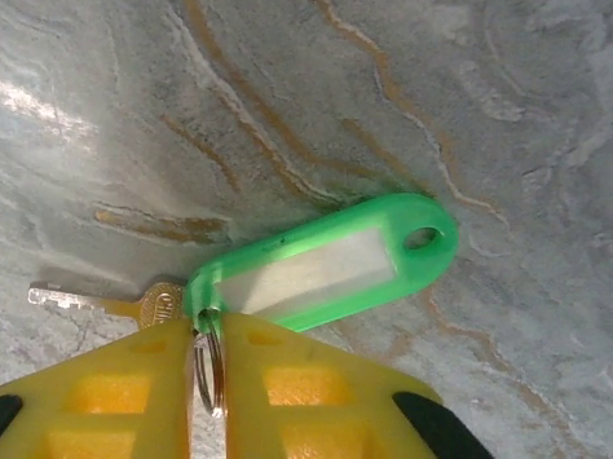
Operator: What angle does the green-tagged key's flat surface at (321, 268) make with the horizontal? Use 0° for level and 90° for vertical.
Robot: 2°
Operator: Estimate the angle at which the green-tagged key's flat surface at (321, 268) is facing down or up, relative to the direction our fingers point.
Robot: 1° down
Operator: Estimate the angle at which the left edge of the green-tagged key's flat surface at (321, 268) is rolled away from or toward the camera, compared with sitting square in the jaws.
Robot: 5° away from the camera
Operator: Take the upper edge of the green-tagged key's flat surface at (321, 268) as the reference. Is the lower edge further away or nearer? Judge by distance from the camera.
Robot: Further away
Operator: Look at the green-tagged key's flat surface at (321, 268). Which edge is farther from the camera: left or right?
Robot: The right edge
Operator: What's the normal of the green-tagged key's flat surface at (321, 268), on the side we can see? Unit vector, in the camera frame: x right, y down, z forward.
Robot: (0.10, 0.57, -0.81)
